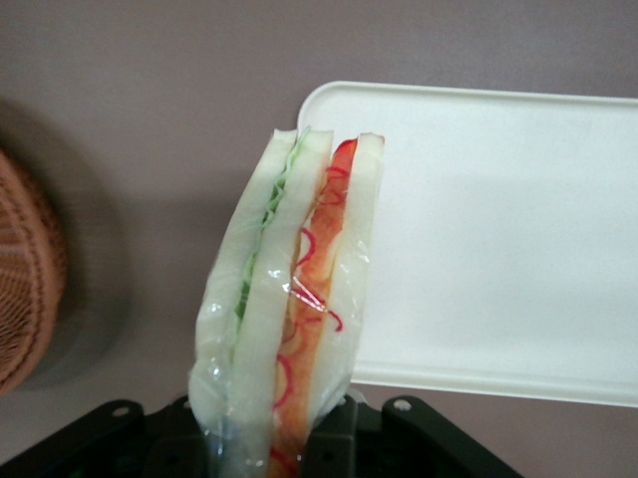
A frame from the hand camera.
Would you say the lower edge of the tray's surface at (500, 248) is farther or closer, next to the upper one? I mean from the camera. Farther.
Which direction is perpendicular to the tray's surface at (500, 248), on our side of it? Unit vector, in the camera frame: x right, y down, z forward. (-0.08, 0.24, -0.97)
